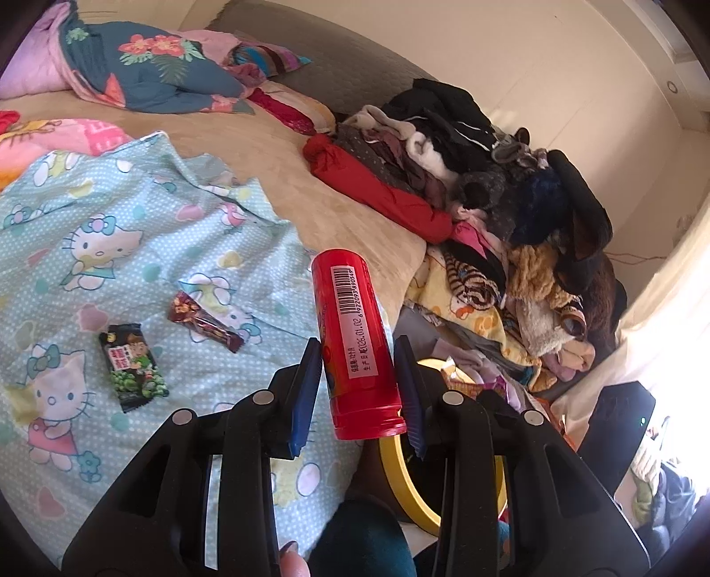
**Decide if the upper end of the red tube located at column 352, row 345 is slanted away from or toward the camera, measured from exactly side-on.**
Away.

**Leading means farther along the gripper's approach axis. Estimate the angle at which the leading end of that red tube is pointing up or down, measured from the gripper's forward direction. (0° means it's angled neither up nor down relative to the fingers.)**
Up by 40 degrees.

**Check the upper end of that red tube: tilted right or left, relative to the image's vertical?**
Left.

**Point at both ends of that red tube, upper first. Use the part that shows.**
column 334, row 249 and column 371, row 439

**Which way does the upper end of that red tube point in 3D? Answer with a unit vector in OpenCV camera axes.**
x=-0.18, y=-0.83, z=0.53

